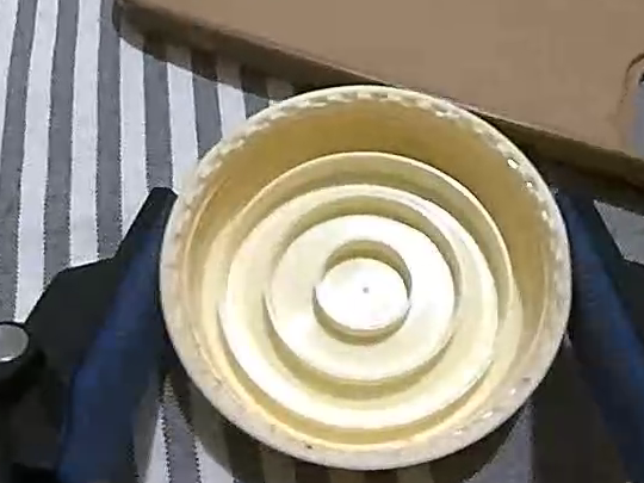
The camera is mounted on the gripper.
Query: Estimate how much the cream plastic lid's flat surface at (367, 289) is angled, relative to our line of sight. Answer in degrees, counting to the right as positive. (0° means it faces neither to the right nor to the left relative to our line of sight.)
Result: 4
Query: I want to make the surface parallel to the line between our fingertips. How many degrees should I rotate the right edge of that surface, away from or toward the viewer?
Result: turn it 3° toward the viewer
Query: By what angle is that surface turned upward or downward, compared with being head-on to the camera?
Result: 16° up
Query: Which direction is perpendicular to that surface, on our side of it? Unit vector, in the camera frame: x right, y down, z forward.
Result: x=0.01, y=-0.33, z=-0.94
